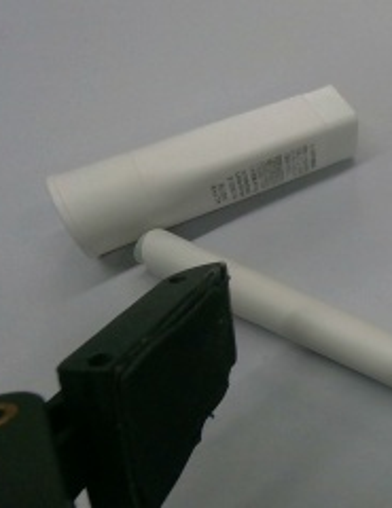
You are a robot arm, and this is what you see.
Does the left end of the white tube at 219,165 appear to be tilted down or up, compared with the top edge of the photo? down
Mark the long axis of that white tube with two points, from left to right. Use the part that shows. 65,225 and 354,114
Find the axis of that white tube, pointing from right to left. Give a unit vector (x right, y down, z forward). [-0.90, 0.44, -0.06]
